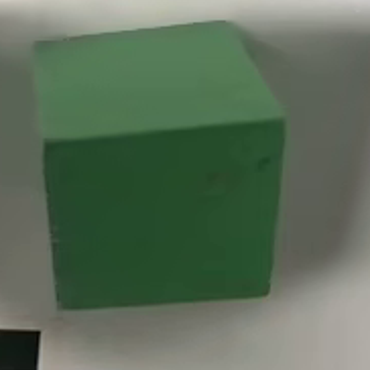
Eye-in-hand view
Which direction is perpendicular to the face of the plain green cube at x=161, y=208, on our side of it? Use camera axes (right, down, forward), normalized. (0.20, 0.57, -0.80)
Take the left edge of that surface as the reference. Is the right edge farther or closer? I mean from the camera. Farther.
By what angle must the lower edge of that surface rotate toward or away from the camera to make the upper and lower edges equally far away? Turn it 37 degrees toward the camera.
